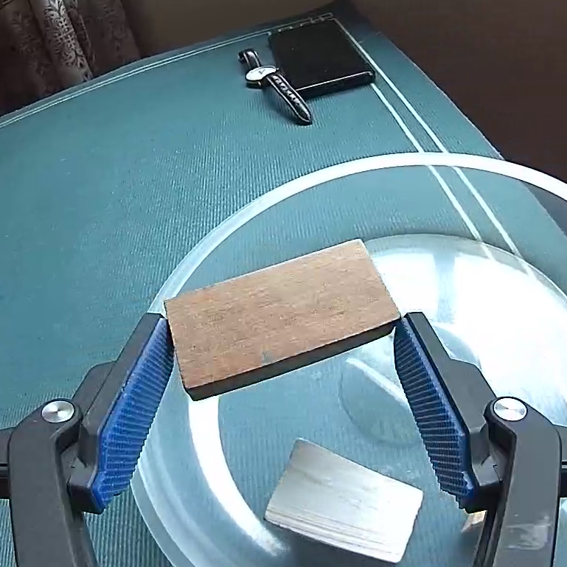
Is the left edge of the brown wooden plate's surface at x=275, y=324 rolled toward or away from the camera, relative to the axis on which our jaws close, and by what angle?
4° away
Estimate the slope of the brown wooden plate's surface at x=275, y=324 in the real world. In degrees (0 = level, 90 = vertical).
13°
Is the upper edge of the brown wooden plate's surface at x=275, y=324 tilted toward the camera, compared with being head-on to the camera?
no
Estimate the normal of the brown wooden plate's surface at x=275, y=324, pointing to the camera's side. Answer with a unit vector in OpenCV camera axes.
(-0.06, -0.52, -0.85)
